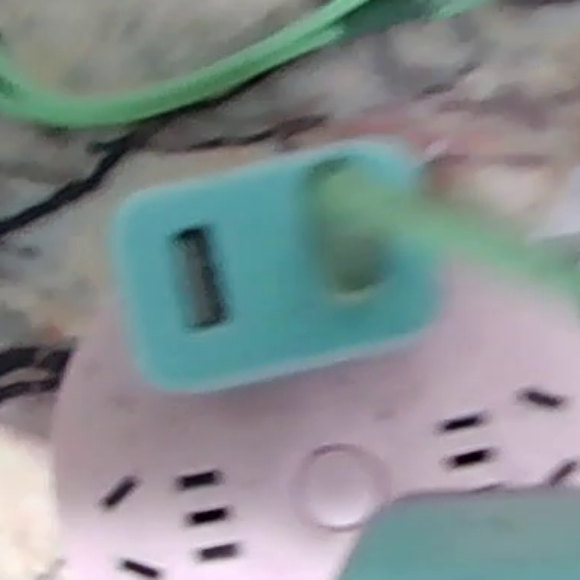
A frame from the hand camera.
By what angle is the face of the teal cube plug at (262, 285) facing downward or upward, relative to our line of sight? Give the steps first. Normal (right, down, forward): [-0.03, 0.02, -1.00]
Result: down by 1 degree
